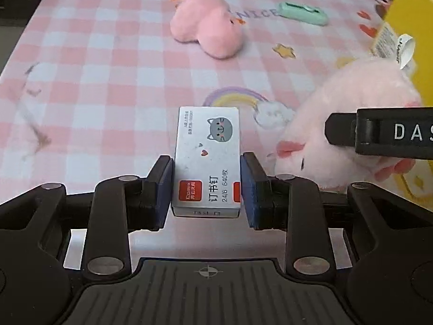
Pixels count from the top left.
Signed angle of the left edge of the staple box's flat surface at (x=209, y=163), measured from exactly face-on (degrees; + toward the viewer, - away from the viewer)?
4

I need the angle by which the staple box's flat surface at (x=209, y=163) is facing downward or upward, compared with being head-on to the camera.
up by 28°

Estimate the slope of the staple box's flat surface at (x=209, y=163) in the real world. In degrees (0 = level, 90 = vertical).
9°

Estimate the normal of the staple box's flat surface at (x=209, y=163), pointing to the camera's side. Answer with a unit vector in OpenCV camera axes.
x=0.07, y=-0.47, z=-0.88

